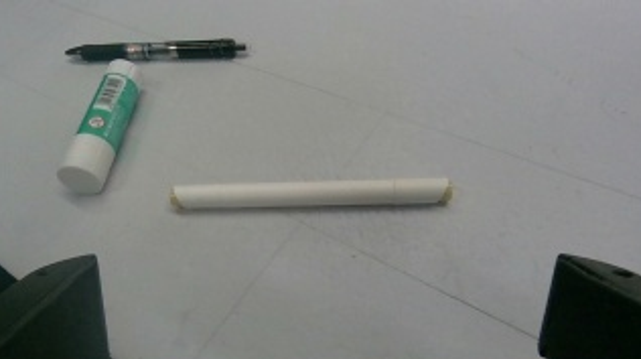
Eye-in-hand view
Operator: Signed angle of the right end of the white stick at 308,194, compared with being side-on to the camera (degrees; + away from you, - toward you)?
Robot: -7
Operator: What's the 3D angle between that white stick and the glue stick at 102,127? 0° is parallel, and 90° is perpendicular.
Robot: 89 degrees
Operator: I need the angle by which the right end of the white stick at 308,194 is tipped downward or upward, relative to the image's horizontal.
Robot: upward by 2 degrees
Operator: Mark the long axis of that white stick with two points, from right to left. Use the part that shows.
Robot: 451,190 and 171,198
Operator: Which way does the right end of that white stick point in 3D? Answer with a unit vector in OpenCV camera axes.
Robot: (1.00, -0.03, -0.08)
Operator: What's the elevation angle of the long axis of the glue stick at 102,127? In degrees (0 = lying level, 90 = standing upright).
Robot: 1 degree
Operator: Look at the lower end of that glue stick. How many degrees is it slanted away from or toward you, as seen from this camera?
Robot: toward me by 40 degrees
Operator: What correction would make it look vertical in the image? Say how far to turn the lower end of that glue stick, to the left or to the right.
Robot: turn it to the right by 22 degrees
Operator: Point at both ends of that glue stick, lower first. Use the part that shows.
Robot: 76,191 and 129,62
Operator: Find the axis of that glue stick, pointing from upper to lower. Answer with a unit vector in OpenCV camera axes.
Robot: (-0.04, 0.78, -0.63)
